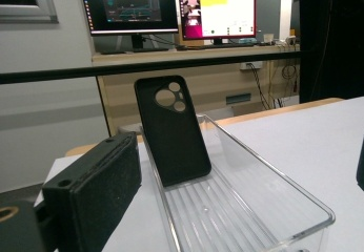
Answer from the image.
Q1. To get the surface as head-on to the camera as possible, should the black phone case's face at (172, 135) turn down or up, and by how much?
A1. turn it down by 20°

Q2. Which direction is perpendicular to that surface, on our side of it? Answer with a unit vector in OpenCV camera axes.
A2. x=0.10, y=-0.37, z=-0.92

